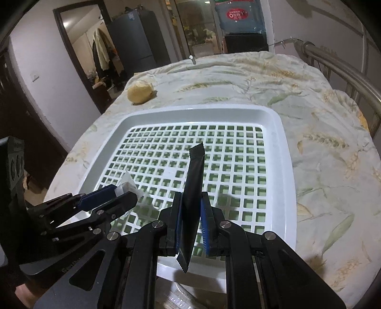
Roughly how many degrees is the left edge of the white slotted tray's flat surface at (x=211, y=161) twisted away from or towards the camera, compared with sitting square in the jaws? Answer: 14 deg away
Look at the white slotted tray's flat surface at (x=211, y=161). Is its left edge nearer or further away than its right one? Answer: further away
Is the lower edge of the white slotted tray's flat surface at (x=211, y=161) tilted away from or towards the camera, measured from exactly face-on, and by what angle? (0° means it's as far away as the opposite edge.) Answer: 36 deg towards
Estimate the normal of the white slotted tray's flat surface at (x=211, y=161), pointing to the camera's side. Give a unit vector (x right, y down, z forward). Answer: [-0.23, -0.62, -0.75]
